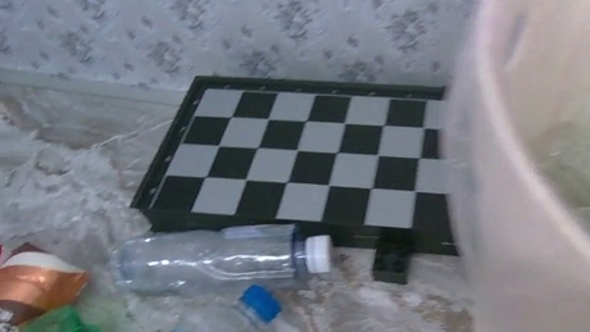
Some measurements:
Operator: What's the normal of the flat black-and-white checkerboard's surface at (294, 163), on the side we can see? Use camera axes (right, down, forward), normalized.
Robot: (-0.21, -0.65, -0.73)
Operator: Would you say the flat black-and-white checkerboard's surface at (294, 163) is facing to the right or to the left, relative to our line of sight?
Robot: to the left
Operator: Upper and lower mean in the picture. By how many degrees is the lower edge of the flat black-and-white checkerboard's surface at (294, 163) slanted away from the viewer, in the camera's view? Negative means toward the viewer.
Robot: -42
